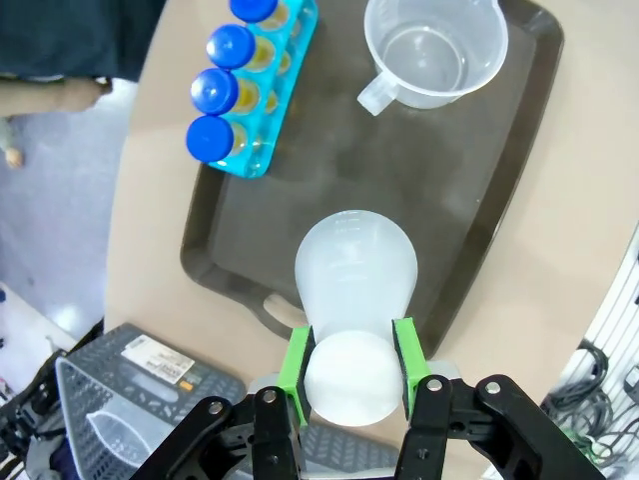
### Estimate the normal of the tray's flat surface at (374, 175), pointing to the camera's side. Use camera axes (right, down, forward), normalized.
[-0.18, 0.25, -0.95]

